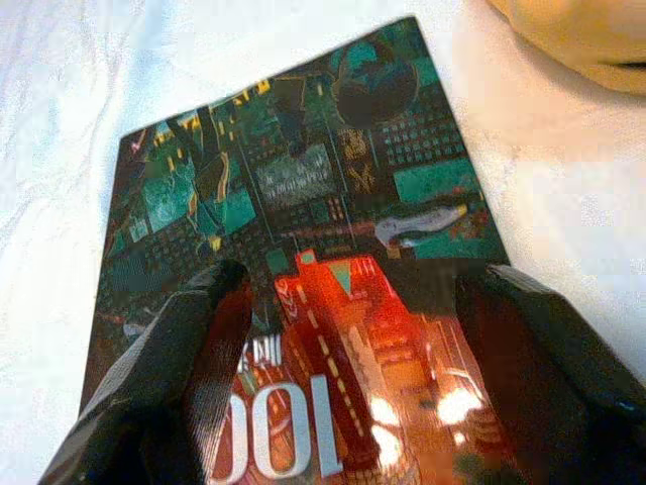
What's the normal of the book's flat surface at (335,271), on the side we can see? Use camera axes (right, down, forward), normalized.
(-0.36, -0.37, -0.86)
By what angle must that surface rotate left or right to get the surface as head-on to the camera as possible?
turn it right by 21°
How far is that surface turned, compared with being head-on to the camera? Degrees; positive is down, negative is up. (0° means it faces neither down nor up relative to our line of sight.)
-19
